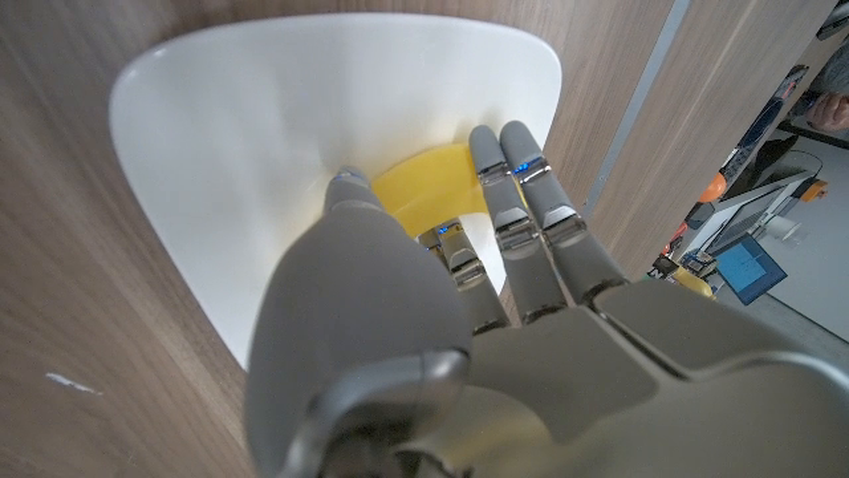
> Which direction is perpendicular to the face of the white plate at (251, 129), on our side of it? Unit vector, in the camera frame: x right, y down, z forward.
[0.53, 0.66, -0.54]
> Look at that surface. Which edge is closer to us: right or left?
left
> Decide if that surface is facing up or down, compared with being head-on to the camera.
down
